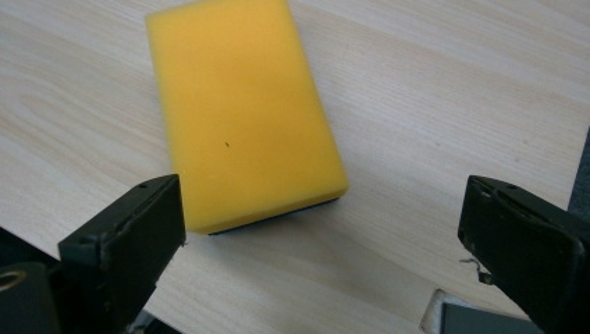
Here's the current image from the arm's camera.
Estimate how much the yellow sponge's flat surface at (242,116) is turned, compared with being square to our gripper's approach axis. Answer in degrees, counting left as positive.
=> 4
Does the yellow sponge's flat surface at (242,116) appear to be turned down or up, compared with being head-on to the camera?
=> Up
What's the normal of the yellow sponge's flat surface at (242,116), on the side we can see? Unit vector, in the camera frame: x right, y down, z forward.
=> x=-0.05, y=-0.24, z=-0.97
